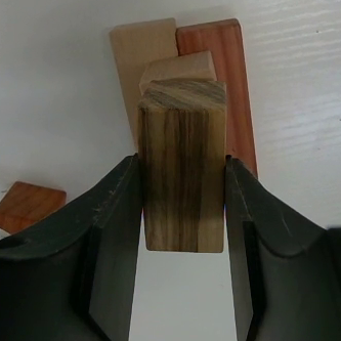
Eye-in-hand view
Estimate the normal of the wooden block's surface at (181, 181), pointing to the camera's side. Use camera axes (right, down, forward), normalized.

x=-0.10, y=0.52, z=-0.85

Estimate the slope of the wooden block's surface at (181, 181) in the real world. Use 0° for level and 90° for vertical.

2°

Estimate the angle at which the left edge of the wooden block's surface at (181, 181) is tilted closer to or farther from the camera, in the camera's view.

Farther from the camera by 5°

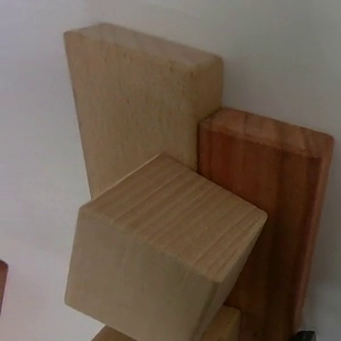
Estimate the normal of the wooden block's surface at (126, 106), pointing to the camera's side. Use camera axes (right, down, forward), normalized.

x=-0.53, y=0.35, z=-0.77

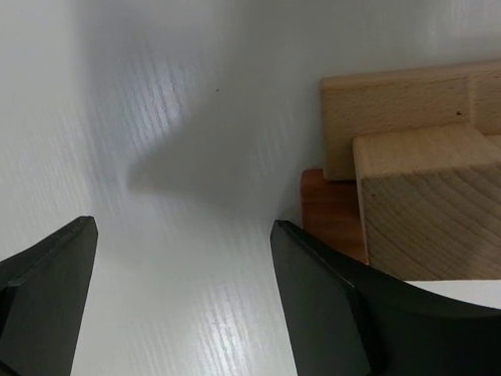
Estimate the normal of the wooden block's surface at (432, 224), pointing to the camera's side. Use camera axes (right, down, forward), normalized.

x=-0.13, y=0.39, z=-0.91

